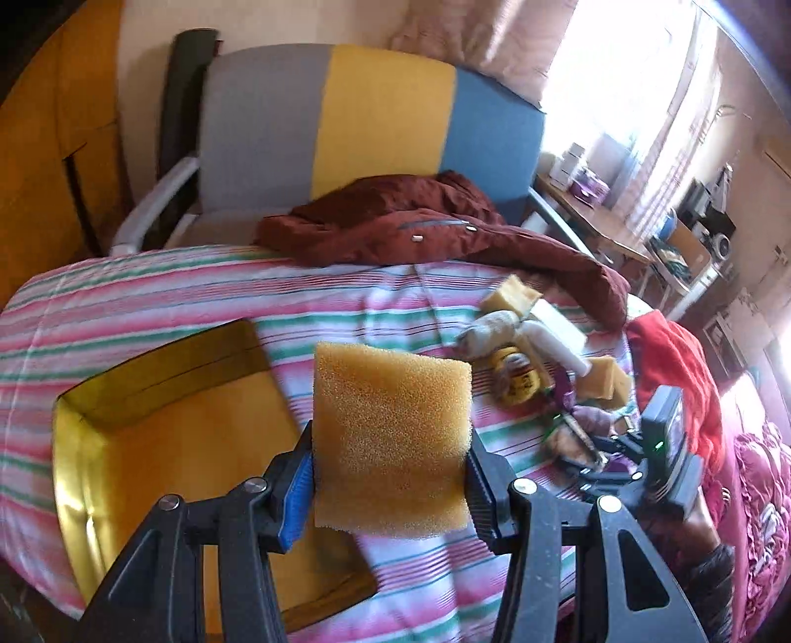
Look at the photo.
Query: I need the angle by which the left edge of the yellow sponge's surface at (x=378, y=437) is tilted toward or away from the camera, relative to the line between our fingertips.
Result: away from the camera by 3 degrees
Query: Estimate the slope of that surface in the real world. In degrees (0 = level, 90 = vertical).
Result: 32 degrees
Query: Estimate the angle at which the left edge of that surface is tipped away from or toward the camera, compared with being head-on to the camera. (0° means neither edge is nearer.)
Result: away from the camera by 4 degrees
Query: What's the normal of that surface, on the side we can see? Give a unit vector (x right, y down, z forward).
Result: x=-0.02, y=-0.21, z=-0.98
